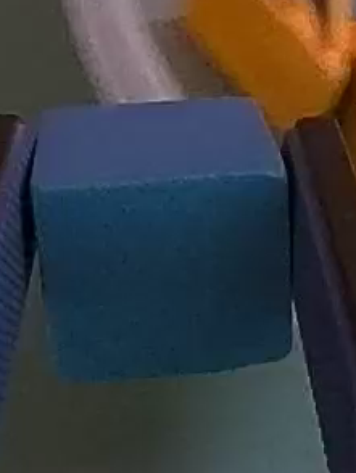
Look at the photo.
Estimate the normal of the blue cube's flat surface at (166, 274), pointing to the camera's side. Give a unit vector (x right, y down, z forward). x=0.06, y=0.53, z=-0.85
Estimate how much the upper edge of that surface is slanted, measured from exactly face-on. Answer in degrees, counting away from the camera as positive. -34
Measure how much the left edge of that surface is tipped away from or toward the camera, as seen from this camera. 4 degrees toward the camera
